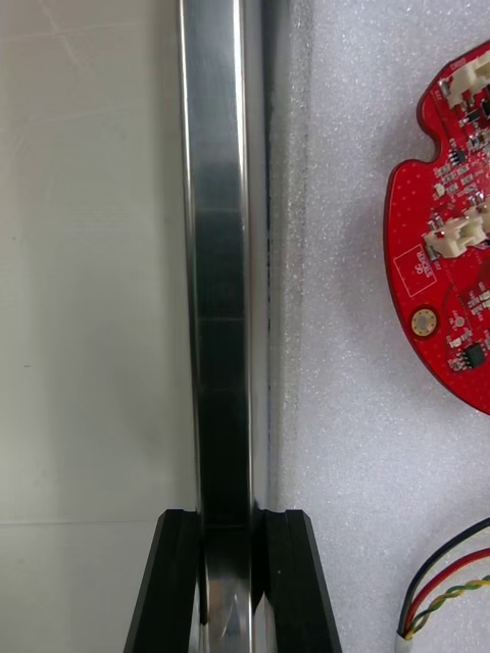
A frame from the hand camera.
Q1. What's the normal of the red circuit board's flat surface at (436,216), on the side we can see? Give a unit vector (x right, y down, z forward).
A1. [0.10, 0.12, -0.99]

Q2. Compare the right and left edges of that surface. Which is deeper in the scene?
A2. Right

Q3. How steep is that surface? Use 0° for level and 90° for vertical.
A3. 7°

